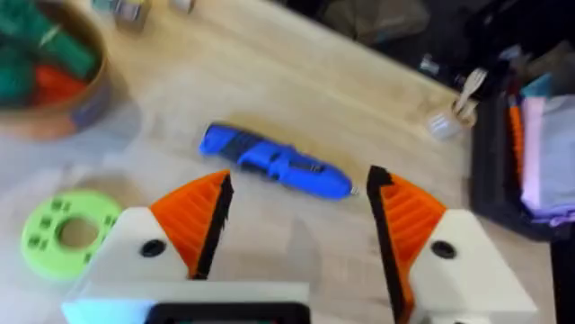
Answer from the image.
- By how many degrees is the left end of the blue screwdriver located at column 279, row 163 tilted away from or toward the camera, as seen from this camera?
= 7° toward the camera
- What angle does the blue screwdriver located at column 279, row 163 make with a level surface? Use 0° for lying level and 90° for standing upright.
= 4°
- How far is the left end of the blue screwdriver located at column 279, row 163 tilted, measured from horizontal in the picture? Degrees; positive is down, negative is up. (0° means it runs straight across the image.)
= -21
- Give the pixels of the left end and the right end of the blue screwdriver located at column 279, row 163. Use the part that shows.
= column 205, row 134 and column 352, row 192
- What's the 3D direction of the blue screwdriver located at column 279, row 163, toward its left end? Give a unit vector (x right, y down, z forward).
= x=-0.92, y=-0.36, z=-0.14
